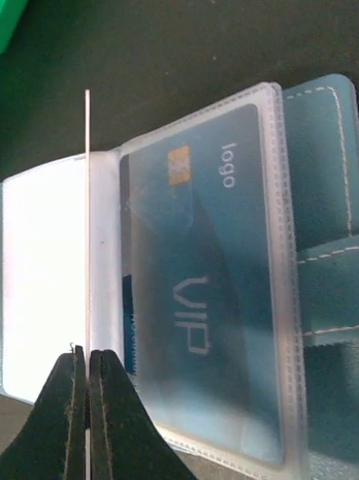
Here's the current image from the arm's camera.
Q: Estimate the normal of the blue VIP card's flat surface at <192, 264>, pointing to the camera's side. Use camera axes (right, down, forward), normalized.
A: (-0.59, -0.08, -0.80)
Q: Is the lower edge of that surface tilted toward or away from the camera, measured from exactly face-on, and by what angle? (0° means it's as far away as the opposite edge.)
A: Toward by 2 degrees.
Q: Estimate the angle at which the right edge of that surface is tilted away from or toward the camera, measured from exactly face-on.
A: Toward by 35 degrees.
